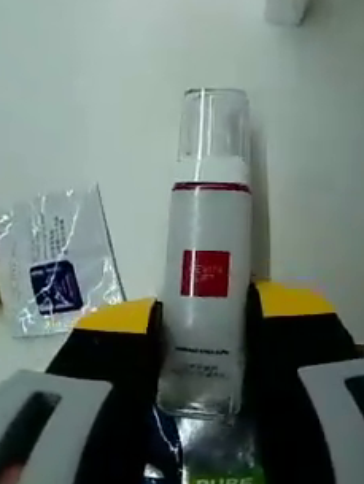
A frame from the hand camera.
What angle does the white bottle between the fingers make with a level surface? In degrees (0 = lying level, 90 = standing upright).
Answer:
5°
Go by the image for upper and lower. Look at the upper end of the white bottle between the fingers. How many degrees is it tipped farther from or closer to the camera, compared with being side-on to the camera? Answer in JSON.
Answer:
{"direction": "farther", "degrees": 12}
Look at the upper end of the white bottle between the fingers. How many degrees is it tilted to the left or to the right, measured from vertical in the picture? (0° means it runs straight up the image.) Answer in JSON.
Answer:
{"direction": "right", "degrees": 2}
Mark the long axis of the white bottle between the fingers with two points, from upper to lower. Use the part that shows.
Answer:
(213, 90) and (200, 416)
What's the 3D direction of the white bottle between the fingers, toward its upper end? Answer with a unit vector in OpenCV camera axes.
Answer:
[0.06, -0.98, 0.19]
